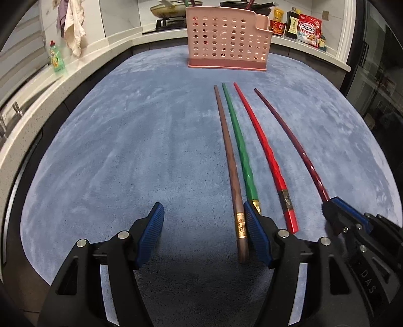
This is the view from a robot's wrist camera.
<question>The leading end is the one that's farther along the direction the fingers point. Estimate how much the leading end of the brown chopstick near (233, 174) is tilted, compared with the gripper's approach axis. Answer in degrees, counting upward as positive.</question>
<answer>39</answer>
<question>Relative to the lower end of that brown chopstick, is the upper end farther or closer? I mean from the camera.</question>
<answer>farther</answer>
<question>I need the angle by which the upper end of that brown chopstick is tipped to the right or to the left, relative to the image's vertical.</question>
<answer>9° left</answer>
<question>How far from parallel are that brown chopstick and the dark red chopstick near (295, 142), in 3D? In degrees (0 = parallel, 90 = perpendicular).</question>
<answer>9°</answer>
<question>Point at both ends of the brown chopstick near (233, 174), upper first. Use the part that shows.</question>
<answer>(215, 85) and (244, 263)</answer>
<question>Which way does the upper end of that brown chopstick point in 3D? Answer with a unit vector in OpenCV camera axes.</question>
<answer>(-0.03, -0.82, 0.58)</answer>
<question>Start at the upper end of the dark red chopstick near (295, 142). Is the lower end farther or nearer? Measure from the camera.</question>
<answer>nearer</answer>
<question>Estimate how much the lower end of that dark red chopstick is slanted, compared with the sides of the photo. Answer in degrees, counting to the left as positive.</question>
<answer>-33</answer>
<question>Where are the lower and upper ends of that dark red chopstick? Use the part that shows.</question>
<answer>(326, 201) and (254, 88)</answer>
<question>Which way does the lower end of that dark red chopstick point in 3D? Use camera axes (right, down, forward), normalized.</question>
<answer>(0.18, 0.81, -0.56)</answer>
